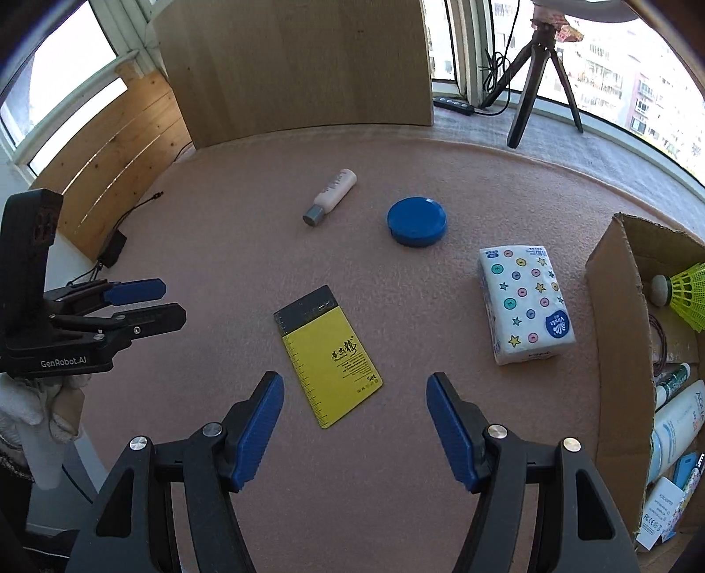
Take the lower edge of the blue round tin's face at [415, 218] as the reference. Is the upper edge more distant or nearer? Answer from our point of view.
More distant

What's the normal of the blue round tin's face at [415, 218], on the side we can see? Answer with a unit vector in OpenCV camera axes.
[-0.23, -0.48, -0.84]

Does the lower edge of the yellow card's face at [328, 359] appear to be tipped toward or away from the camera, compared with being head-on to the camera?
Toward

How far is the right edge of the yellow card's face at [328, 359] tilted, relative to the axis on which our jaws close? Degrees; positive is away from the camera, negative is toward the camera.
-14

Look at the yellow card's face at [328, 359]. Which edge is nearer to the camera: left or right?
Right

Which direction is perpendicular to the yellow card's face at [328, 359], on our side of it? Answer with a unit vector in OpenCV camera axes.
[-0.24, -0.51, -0.82]

